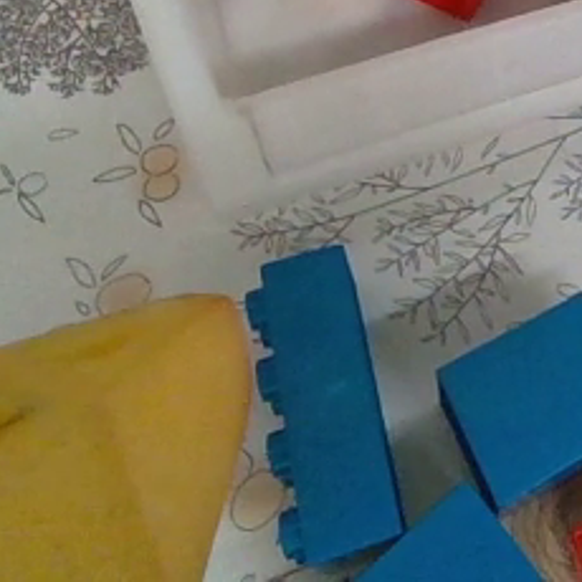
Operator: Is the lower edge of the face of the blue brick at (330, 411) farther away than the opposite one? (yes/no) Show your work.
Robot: Normal (right, down, forward): [-0.16, -0.29, -0.94]
Result: no
